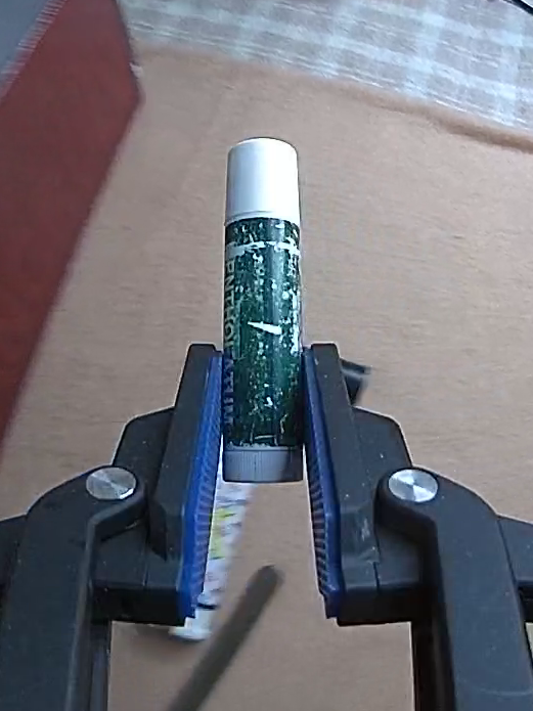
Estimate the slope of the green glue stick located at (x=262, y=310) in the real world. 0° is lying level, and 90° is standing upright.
7°.
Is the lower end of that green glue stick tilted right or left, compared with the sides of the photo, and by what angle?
0°.
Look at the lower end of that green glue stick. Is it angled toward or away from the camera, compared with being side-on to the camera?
Toward the camera.
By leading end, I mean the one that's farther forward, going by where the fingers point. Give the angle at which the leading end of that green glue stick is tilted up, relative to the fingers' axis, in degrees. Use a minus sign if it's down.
50
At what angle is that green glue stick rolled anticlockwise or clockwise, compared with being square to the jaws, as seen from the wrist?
0°.
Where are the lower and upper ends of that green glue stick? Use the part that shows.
(x=262, y=482) and (x=261, y=138)
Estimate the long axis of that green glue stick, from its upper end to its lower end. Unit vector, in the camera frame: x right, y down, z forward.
[0.00, 0.98, -0.19]
